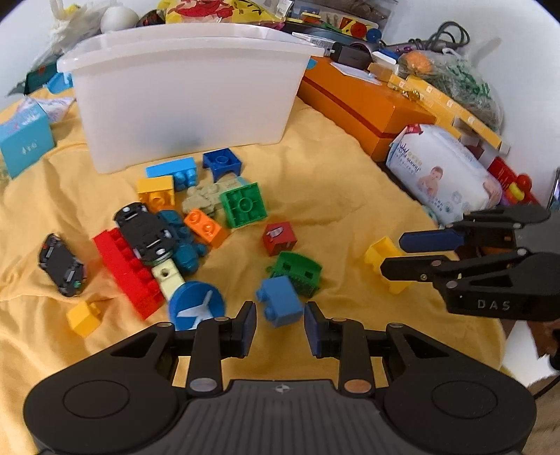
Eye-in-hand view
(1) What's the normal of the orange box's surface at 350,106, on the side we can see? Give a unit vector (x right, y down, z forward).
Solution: (-0.86, 0.21, -0.47)
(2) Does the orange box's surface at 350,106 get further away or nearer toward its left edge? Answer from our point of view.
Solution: further away
